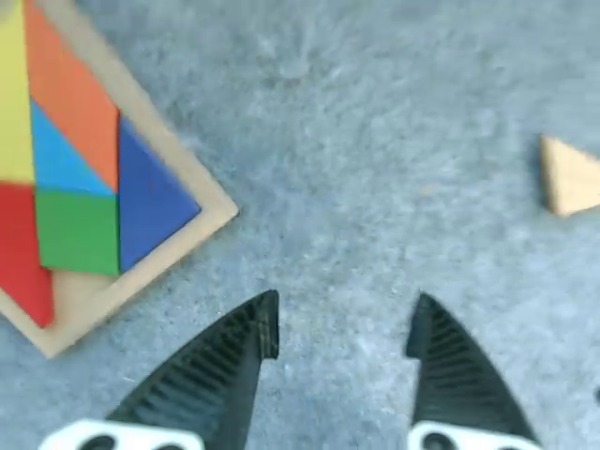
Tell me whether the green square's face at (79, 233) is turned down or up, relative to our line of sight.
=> Down
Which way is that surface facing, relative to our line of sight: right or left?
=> Left
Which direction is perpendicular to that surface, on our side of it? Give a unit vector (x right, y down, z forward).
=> x=-0.09, y=0.32, z=-0.94
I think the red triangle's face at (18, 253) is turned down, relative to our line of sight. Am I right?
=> Yes
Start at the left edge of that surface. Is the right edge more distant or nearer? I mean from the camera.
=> Nearer
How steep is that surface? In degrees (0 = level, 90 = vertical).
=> 1°
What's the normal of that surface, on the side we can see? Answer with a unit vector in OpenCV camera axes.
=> x=-0.10, y=0.31, z=-0.95
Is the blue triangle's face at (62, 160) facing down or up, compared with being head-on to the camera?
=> Down
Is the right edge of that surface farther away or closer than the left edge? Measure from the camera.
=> Closer
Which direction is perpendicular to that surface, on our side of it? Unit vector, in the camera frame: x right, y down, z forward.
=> x=-0.10, y=0.29, z=-0.95
